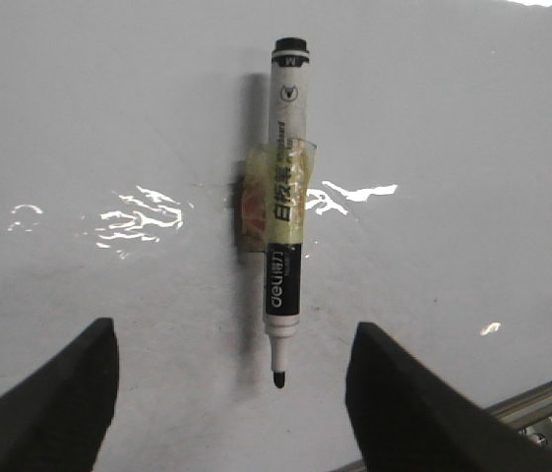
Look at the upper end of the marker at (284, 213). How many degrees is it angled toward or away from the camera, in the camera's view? toward by 2 degrees
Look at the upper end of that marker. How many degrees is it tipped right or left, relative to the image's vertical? right by 2 degrees
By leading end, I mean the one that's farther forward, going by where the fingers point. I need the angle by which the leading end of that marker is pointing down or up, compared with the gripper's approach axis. up by 72 degrees
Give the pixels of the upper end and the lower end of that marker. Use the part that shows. (290, 37) and (279, 387)
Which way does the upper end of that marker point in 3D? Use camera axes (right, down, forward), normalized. [0.03, -1.00, -0.08]
